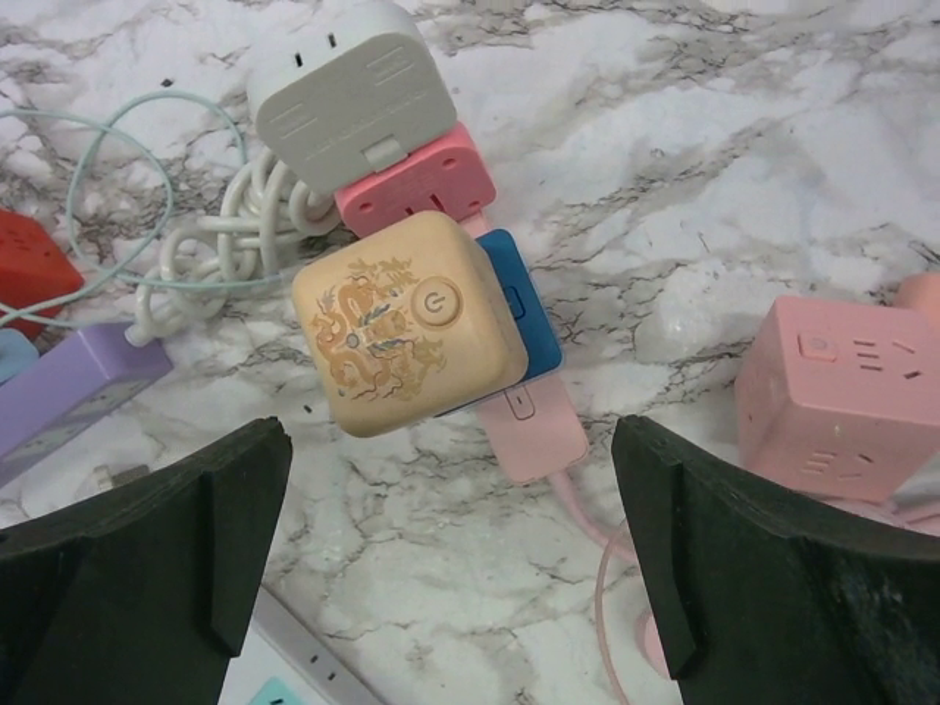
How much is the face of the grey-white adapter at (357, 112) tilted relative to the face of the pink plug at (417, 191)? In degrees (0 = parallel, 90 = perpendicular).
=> 4°
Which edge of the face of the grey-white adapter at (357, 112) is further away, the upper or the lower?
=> the lower edge
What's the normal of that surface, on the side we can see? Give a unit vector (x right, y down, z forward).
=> (0.31, 0.87, -0.39)
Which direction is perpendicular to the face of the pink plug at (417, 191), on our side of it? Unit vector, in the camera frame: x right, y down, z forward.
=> (0.34, 0.88, -0.33)
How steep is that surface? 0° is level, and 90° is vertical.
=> 76°
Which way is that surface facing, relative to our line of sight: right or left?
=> right
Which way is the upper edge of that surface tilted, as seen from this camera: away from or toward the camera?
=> toward the camera
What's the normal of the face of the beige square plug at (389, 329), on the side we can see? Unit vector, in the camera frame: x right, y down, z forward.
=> (-0.22, 0.00, -0.98)
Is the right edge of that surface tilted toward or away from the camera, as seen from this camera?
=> toward the camera
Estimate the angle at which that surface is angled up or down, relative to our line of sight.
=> up by 2°
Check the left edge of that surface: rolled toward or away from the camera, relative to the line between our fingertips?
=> away from the camera
